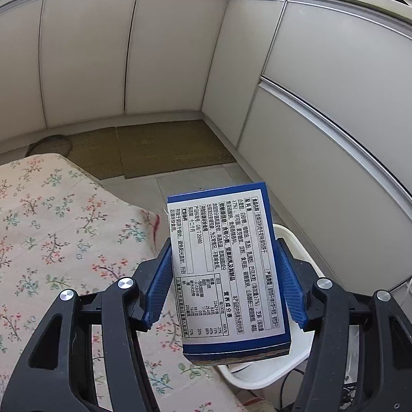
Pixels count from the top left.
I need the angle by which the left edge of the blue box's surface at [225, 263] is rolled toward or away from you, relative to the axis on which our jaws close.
2° away from me.
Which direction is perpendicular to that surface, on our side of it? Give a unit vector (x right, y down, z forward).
(-0.12, -0.32, -0.94)
